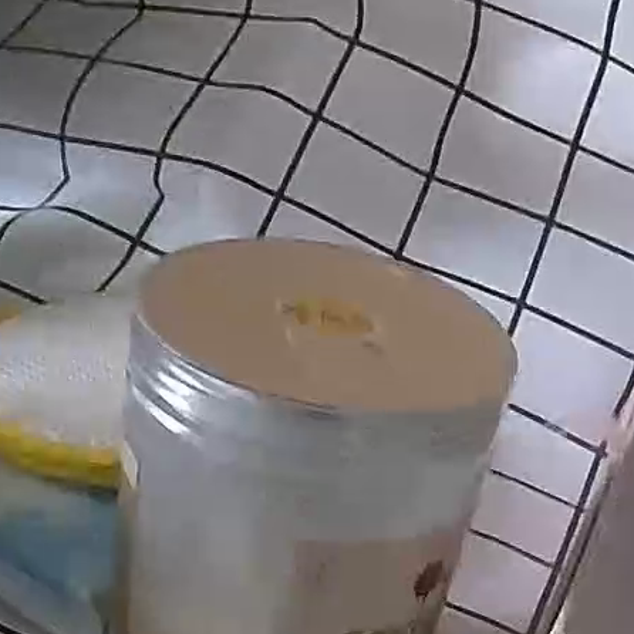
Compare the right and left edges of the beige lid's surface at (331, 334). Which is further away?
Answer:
The right edge.
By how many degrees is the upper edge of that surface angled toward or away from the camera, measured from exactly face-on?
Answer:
62° away from the camera.
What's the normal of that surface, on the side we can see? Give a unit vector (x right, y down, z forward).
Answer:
[0.14, -0.88, -0.46]
